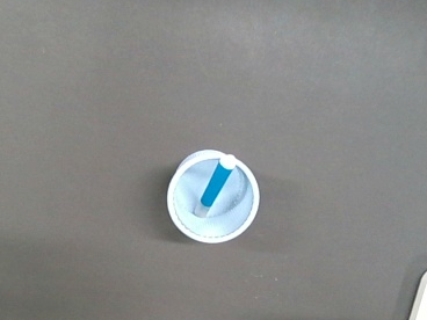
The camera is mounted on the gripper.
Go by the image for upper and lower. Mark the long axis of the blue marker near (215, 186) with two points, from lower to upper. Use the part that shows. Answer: (198, 216) and (231, 154)
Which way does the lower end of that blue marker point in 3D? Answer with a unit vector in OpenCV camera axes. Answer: (-0.30, 0.61, 0.73)
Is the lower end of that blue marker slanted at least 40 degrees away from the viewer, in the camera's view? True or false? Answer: True
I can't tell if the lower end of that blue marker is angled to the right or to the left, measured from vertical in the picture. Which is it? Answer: To the left
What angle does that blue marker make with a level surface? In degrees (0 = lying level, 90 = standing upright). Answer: 45 degrees
